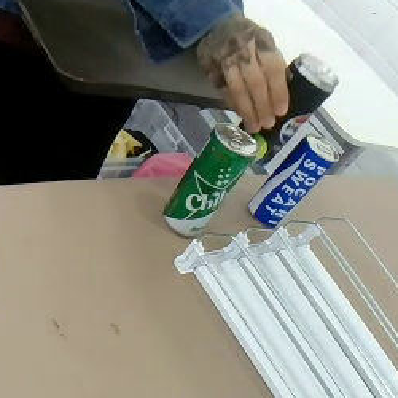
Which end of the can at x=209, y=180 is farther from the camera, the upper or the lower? lower
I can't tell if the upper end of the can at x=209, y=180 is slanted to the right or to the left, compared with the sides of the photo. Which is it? right
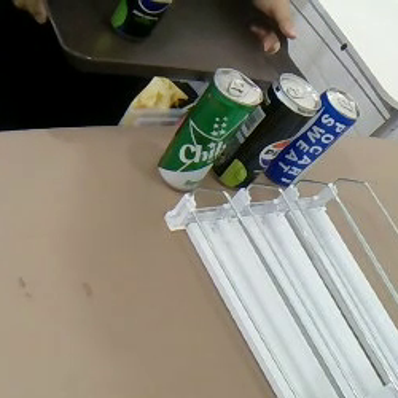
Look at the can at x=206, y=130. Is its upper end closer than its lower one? yes
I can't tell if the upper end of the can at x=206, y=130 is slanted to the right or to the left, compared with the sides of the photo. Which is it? right
